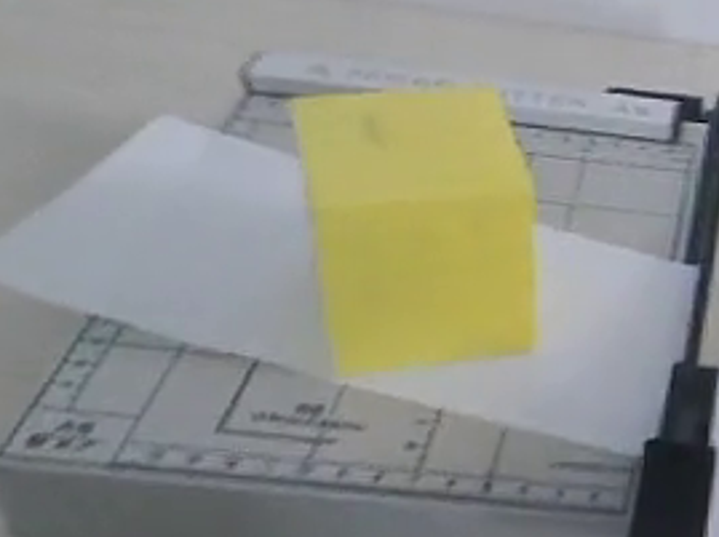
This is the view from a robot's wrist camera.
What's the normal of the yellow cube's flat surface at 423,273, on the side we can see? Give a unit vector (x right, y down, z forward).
(0.12, 0.58, -0.81)
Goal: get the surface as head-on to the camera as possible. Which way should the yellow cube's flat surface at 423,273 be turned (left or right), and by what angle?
turn it 11° left
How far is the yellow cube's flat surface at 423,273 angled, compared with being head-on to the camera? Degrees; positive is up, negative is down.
-36
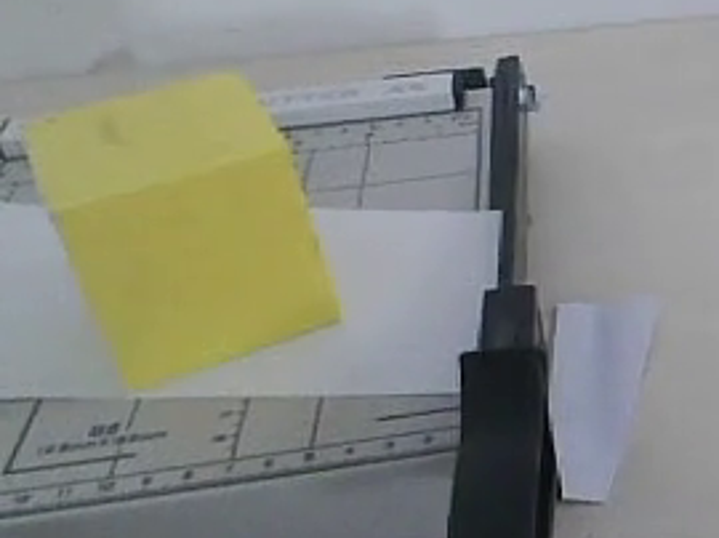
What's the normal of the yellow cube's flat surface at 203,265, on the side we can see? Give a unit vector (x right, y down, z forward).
(0.28, 0.46, -0.84)
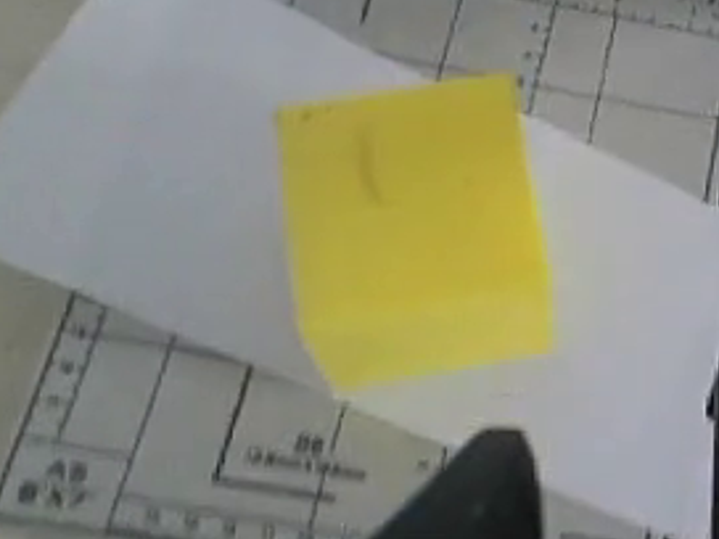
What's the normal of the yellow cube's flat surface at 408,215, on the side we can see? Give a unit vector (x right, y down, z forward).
(-0.16, -0.34, -0.93)
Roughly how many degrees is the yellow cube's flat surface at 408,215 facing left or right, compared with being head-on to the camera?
8° left
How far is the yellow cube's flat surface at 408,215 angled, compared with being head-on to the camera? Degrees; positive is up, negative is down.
22
